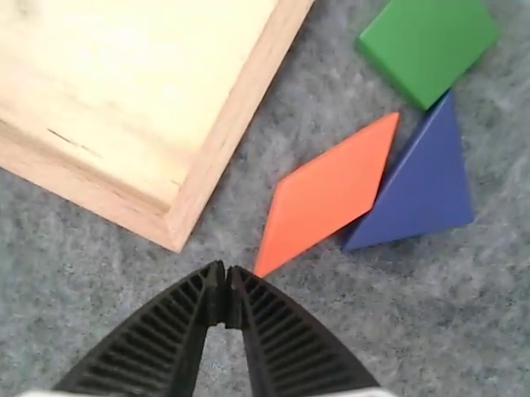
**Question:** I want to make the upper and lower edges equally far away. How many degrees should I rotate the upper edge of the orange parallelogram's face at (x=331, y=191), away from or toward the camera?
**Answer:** Turn it 7° away from the camera

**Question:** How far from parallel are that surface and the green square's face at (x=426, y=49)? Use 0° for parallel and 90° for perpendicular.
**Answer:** 7°

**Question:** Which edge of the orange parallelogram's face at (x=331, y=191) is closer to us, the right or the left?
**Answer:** Left

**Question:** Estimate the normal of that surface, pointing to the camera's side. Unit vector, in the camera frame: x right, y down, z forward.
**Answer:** [0.15, 0.14, -0.98]

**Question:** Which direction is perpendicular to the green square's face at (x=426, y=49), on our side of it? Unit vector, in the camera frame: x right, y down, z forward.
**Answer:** [0.04, 0.20, -0.98]

